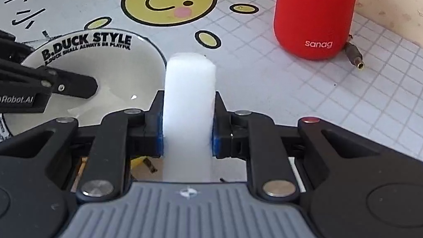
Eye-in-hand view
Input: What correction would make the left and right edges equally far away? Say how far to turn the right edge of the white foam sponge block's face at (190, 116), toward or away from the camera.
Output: turn it toward the camera by 3°
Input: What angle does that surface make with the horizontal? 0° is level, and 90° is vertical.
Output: 43°
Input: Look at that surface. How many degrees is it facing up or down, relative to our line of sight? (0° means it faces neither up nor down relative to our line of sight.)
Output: down by 6°
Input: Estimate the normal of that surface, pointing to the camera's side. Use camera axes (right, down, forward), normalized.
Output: [0.12, 0.12, -0.99]
